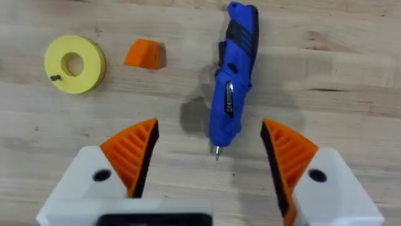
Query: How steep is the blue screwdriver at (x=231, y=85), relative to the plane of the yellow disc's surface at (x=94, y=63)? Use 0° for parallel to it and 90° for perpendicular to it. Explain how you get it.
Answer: Ends: lower (x=217, y=160); upper (x=246, y=3)
Axis, upper to lower (right, down, forward): (-0.17, 0.98, 0.11)
Other normal: (-0.06, 0.16, -0.99)
Result: 4 degrees
